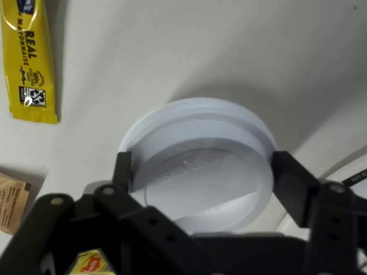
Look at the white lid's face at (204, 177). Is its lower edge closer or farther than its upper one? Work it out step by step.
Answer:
Normal (right, down, forward): (0.14, 0.58, -0.80)
Result: Farther.
